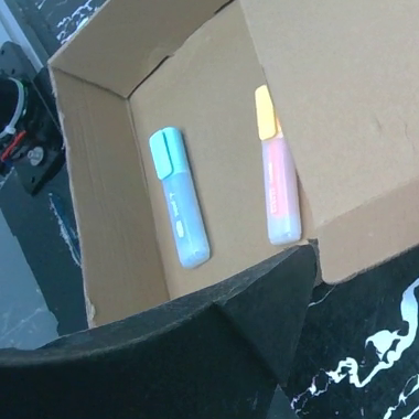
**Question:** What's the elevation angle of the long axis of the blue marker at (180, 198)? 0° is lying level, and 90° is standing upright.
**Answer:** 4°

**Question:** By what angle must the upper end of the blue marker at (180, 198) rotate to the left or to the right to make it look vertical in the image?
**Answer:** turn it 15° right

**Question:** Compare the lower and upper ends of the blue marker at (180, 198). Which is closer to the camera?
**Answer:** lower

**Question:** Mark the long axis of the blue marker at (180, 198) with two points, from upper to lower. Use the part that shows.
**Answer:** (161, 128) and (198, 266)

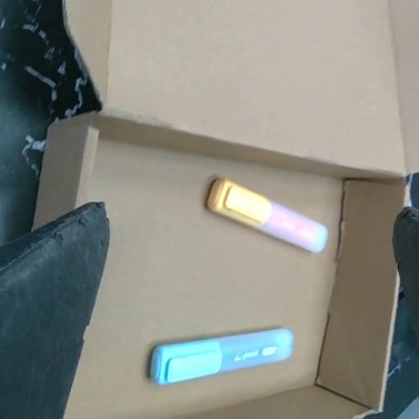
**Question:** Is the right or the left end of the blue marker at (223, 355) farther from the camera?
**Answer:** right

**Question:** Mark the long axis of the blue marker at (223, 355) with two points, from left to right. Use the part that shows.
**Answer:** (150, 366) and (294, 344)

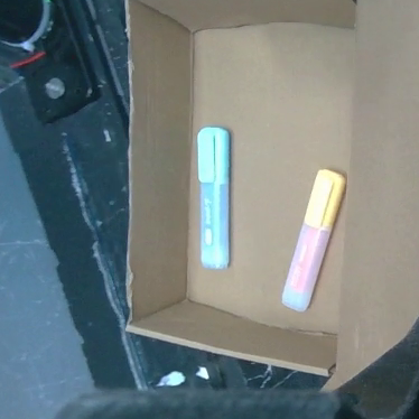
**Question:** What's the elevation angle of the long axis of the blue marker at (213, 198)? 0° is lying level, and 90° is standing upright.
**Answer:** 8°

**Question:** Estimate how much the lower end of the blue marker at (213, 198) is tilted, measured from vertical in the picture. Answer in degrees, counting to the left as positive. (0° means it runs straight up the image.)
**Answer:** 0

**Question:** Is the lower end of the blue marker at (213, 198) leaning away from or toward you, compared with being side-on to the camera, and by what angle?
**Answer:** 5° away

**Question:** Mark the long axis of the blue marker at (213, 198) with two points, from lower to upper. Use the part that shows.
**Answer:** (214, 268) and (213, 127)

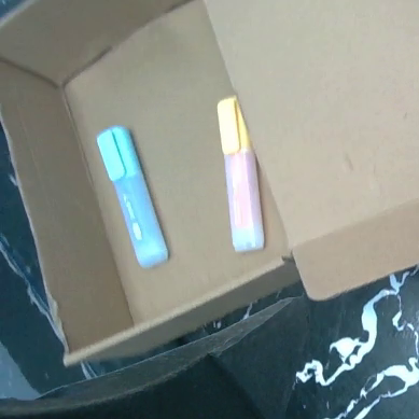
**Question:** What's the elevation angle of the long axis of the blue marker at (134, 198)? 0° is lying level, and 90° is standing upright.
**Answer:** 2°

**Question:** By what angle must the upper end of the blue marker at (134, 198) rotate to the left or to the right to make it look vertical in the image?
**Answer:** turn it 19° right

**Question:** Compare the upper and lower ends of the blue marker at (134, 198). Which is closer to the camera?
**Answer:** lower

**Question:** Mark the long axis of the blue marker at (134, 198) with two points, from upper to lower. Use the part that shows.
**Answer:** (109, 127) and (157, 265)

